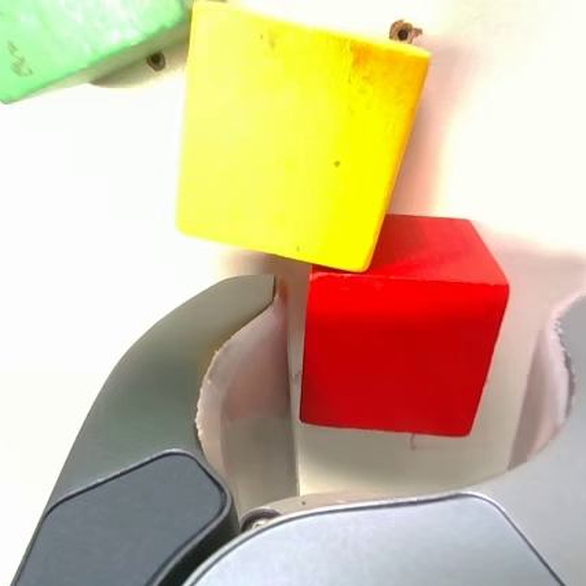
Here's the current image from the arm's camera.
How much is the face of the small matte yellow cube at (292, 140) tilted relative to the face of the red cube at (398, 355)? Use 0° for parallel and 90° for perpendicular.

3°

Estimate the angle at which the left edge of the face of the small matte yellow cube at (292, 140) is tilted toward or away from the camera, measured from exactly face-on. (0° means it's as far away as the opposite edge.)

away by 5°

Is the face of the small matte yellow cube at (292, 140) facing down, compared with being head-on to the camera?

yep

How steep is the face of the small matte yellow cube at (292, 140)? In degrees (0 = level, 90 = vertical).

2°

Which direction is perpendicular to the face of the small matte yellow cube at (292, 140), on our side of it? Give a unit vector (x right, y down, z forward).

(-0.09, 0.41, -0.91)

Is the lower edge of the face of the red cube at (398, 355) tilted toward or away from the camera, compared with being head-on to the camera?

away

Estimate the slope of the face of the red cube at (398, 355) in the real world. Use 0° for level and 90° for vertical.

6°

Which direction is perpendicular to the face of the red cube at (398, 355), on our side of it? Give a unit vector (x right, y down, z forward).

(-0.11, 0.35, -0.93)

